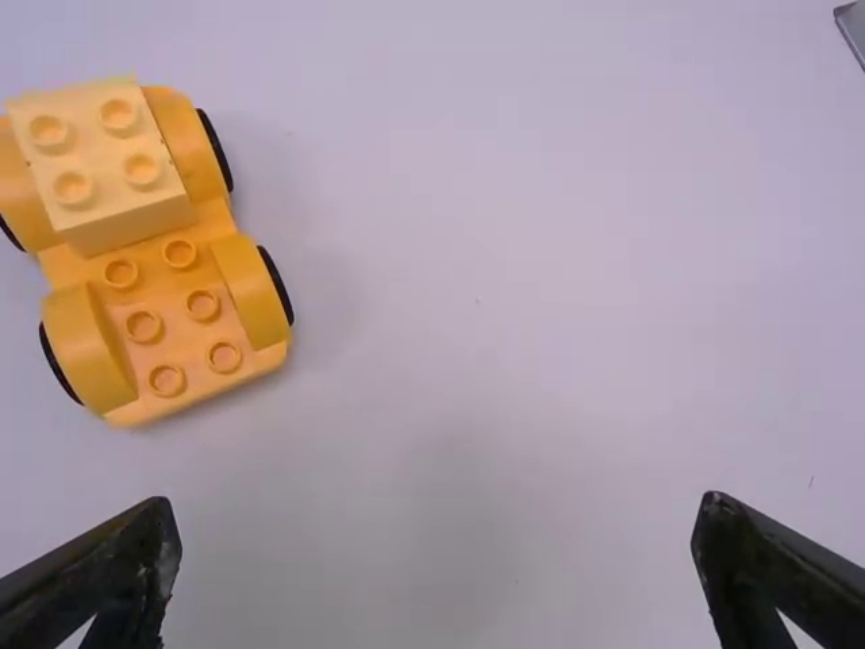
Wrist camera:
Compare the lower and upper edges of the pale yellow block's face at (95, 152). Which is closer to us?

Lower

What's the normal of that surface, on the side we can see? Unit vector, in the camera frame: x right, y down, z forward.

[0.28, -0.21, -0.94]

